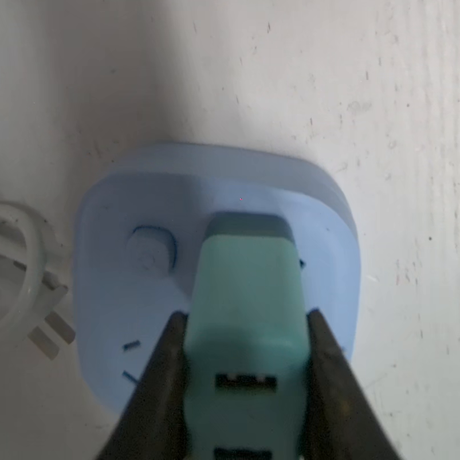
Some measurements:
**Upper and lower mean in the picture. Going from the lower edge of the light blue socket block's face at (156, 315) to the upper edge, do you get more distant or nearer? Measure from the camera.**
nearer

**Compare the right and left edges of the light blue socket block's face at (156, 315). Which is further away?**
the left edge

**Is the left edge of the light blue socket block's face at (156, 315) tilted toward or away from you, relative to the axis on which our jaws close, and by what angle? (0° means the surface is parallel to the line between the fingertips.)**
8° away from me

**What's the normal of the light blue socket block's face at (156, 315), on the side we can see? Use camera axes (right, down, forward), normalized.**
[-0.15, 0.50, -0.85]

